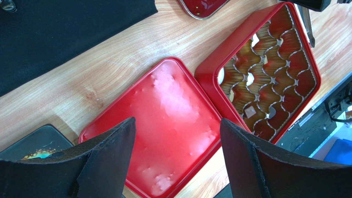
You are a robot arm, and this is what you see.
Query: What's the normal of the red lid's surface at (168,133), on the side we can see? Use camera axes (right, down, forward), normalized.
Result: [0.39, 0.16, -0.91]
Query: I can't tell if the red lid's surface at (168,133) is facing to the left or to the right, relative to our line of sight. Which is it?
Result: To the right
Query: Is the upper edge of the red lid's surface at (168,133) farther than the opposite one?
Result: No
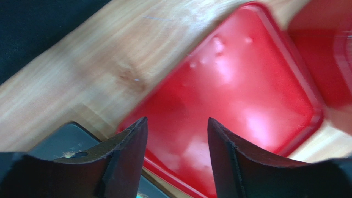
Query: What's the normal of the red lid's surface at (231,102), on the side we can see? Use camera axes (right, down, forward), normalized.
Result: [0.20, 0.36, -0.91]
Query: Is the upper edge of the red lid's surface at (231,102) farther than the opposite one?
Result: No
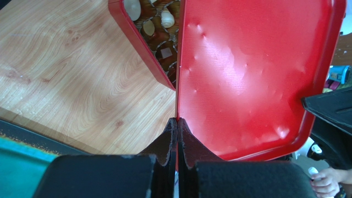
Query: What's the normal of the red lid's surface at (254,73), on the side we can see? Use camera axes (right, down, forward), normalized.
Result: [0.35, 0.26, -0.90]
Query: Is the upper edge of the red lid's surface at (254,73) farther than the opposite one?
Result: No
